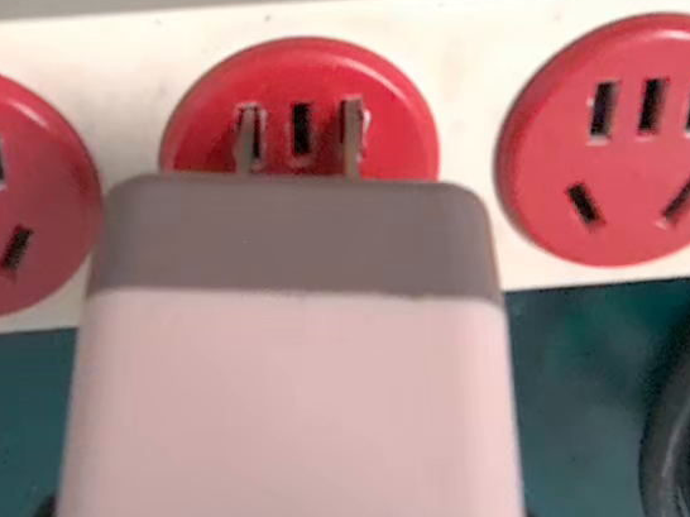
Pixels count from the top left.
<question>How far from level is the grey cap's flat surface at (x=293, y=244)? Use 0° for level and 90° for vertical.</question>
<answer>80 degrees.</answer>
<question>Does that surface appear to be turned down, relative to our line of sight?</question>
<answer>No.</answer>
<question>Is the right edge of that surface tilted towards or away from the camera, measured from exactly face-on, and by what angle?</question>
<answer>1 degree away.</answer>
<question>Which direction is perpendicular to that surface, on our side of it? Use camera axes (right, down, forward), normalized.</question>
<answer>[0.06, -0.57, -0.82]</answer>
